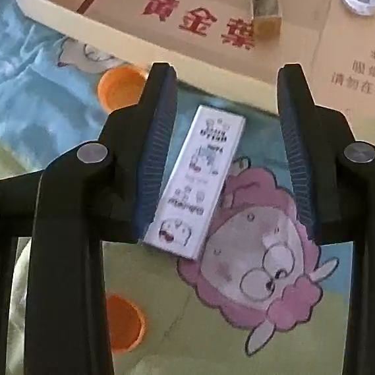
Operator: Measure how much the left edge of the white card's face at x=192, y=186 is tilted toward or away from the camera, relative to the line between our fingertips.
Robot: Away by 2 degrees
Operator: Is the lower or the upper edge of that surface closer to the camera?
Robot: Lower
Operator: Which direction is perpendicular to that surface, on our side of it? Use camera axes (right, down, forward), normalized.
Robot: x=-0.12, y=-0.26, z=-0.96
